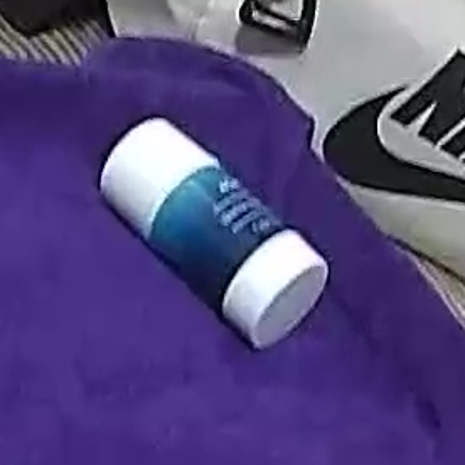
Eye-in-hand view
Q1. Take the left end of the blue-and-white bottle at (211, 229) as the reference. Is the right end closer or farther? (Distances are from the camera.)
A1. closer

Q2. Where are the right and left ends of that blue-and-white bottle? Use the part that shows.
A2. (301, 322) and (116, 141)

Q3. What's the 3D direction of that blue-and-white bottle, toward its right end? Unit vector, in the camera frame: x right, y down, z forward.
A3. [0.67, 0.64, -0.38]

